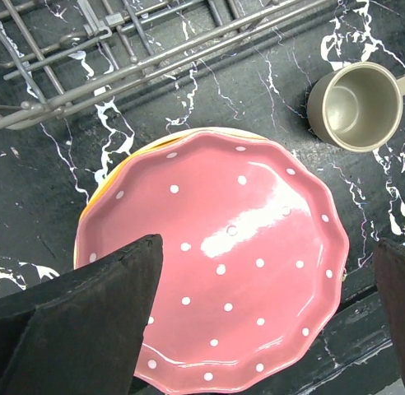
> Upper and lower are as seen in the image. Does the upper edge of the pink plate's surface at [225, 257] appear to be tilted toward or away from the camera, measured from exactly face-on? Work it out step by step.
Normal (right, down, forward): (0.09, 0.16, -0.98)
Result: toward the camera
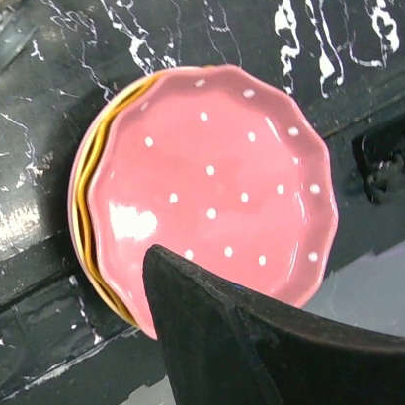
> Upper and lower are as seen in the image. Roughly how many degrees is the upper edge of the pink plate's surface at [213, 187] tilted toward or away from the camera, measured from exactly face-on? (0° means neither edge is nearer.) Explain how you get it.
Normal (right, down, forward): (0.59, -0.01, -0.81)
Result: away from the camera by 3 deg
